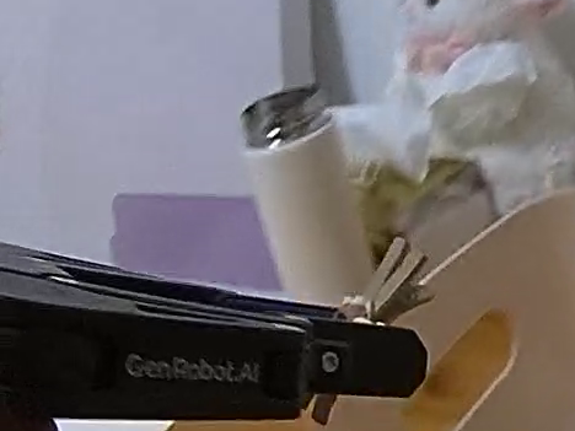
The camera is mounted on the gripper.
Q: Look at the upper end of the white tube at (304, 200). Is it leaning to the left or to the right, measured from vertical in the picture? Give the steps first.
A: Ends: upper (278, 93); lower (337, 305)
Result: Left
